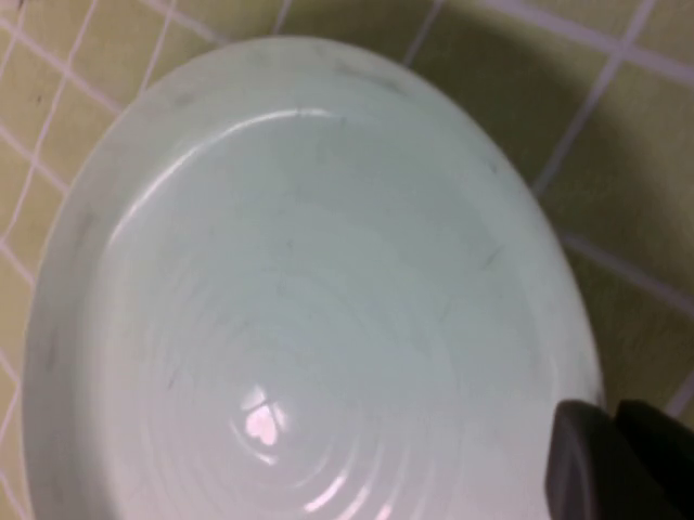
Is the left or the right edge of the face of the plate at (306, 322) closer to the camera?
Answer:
Right.
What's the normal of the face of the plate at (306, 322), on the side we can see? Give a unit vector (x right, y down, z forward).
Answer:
[-0.52, -0.02, -0.85]
